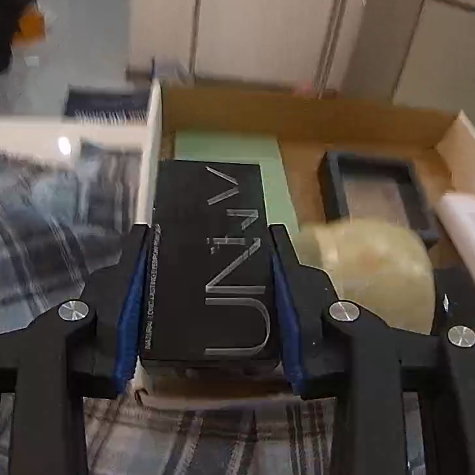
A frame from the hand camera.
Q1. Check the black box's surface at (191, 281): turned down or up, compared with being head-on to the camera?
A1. Up

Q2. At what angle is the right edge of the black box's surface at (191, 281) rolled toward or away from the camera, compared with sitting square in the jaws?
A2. Away by 3°

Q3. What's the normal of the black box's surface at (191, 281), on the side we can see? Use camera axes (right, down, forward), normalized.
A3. x=0.13, y=-0.50, z=-0.86

